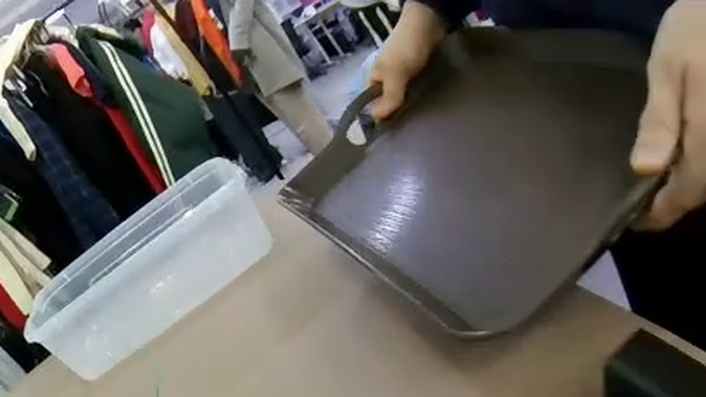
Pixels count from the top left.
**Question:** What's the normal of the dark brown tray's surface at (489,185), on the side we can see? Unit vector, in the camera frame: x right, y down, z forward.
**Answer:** [-0.65, -0.63, -0.43]

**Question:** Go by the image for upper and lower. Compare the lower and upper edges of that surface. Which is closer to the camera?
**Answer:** the lower edge

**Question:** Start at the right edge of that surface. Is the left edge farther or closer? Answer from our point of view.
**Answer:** farther

